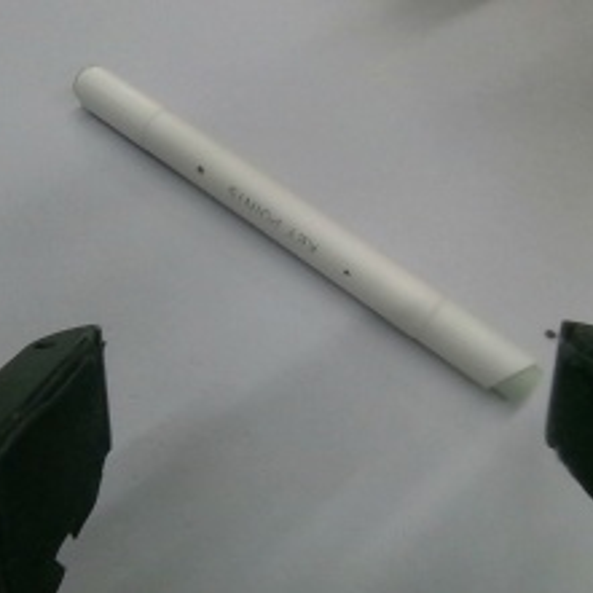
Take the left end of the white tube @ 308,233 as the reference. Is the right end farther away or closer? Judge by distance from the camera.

Closer

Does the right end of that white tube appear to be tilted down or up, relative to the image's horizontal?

Down

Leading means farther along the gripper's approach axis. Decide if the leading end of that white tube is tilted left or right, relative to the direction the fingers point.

Left

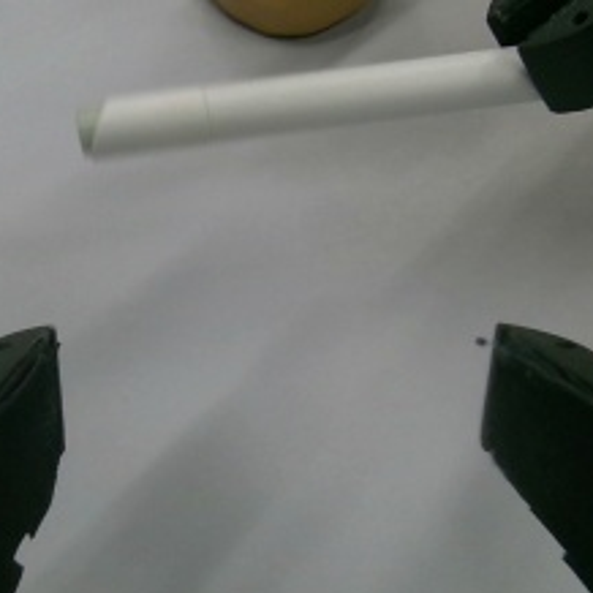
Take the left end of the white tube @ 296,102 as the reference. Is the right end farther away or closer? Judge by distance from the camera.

Farther away

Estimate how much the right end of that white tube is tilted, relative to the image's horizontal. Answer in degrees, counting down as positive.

-7

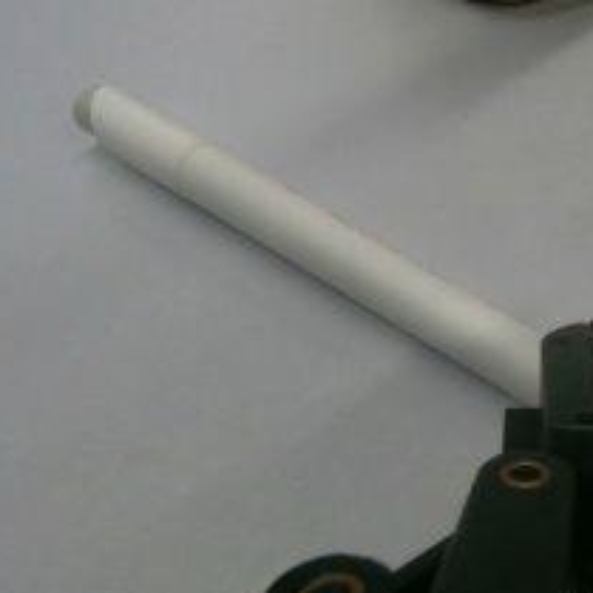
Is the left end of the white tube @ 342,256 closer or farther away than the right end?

Farther away

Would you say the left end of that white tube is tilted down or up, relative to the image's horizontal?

Up

